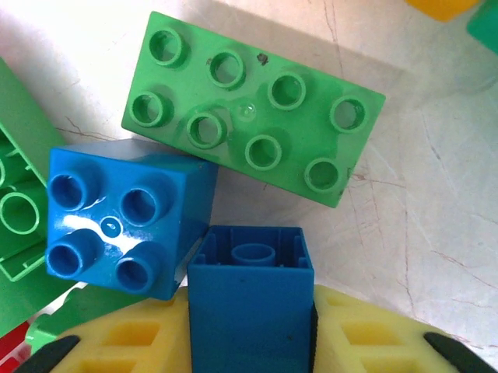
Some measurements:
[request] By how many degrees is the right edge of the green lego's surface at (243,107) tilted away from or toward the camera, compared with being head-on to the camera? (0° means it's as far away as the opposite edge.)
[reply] Toward the camera by 6 degrees.
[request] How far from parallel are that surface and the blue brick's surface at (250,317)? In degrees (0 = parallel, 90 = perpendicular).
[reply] 4 degrees.
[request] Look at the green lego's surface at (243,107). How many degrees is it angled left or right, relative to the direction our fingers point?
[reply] Left by 6 degrees.
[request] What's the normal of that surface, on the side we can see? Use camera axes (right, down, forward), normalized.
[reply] x=-0.09, y=0.21, z=-0.97
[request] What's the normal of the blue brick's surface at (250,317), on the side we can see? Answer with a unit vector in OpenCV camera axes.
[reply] x=-0.05, y=0.15, z=-0.99
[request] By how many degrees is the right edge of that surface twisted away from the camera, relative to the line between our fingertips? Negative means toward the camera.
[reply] -3
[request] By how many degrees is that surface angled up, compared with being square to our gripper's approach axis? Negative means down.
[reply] 17
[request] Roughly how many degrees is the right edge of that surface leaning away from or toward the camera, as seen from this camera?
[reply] Toward the camera by 3 degrees.
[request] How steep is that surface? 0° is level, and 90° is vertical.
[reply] 4 degrees.
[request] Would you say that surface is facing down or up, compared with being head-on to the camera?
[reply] Down.
